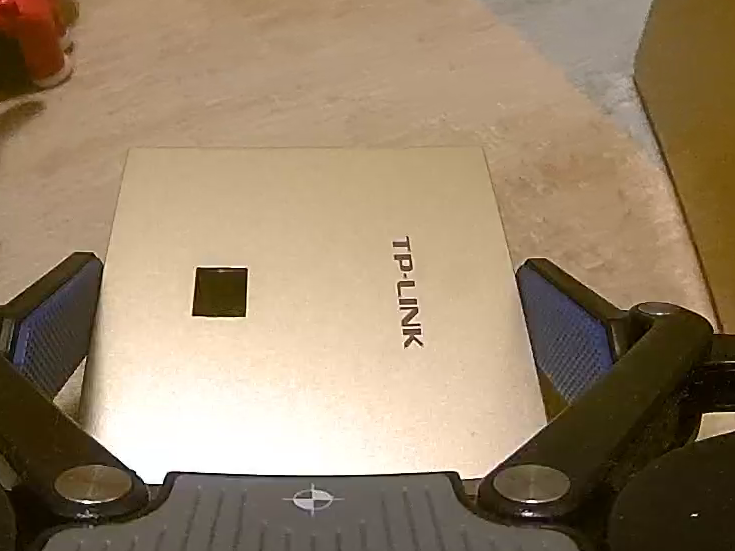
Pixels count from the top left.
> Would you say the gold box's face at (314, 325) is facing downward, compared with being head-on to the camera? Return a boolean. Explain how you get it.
Normal (right, down, forward): [0.07, -0.56, -0.82]
Result: false
